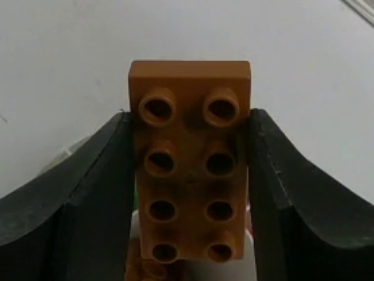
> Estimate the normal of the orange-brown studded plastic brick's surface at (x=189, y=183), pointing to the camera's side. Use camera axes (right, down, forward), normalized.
[-0.06, 0.51, -0.86]
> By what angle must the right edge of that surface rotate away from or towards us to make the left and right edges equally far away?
Turn it 4° away from us
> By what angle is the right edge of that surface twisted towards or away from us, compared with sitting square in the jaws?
1° towards
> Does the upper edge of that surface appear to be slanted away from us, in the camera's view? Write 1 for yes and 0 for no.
0
